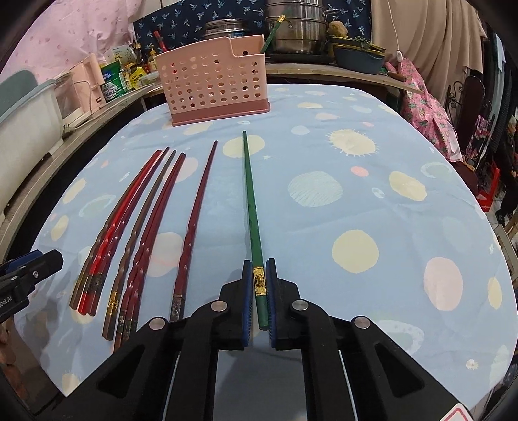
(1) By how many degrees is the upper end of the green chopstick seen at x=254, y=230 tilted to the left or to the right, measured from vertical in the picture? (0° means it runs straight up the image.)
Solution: 6 degrees left
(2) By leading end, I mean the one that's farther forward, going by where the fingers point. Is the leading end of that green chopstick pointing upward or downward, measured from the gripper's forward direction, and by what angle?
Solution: 32 degrees up
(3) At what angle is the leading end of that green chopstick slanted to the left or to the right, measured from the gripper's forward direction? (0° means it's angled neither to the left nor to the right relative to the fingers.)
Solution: 7 degrees left
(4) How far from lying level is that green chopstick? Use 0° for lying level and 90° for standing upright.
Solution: 2 degrees
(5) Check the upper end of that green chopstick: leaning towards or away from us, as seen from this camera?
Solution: away
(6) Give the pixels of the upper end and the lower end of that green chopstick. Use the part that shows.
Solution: x=244, y=130 and x=265, y=330
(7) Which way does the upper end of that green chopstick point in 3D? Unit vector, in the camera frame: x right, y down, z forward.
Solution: x=-0.10, y=-0.71, z=0.70
